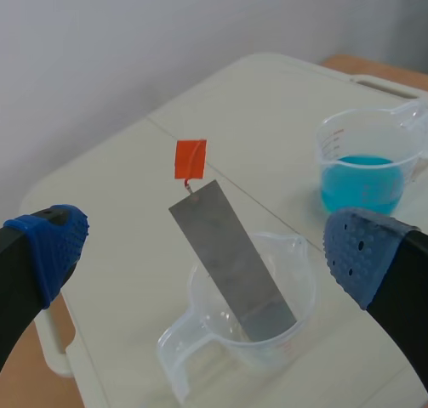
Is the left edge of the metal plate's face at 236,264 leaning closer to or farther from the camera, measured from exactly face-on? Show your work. Normal (right, down, forward): [0.22, 0.11, -0.97]
Result: closer to the camera
